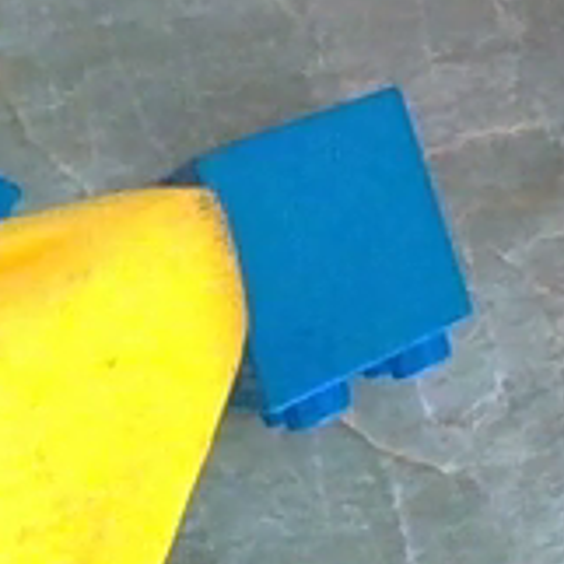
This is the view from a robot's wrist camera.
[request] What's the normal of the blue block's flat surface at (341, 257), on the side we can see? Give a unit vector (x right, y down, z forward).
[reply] x=0.20, y=-0.03, z=-0.98
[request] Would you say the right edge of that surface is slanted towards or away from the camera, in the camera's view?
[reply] Away.
